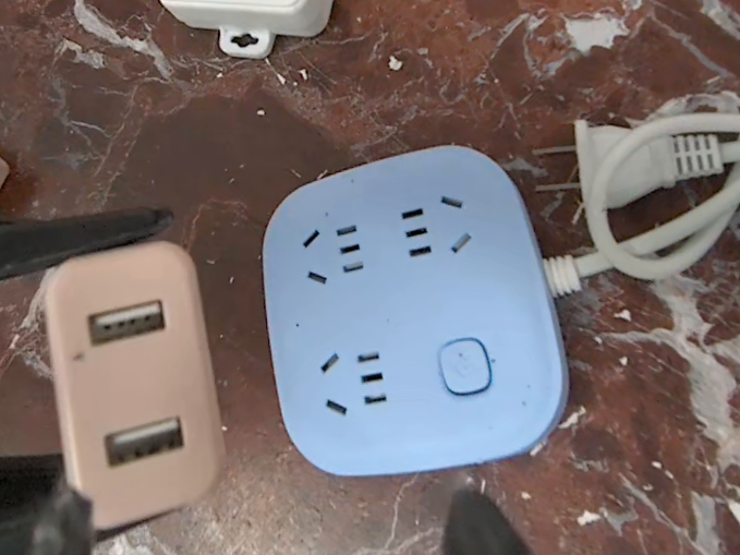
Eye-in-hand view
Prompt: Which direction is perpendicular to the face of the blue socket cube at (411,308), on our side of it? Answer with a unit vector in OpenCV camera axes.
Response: [-0.30, -0.14, -0.95]

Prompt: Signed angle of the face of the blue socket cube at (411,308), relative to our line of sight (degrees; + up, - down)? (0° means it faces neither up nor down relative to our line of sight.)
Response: 6

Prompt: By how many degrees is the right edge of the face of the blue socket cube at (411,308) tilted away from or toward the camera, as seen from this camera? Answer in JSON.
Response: {"direction": "toward", "degrees": 14}

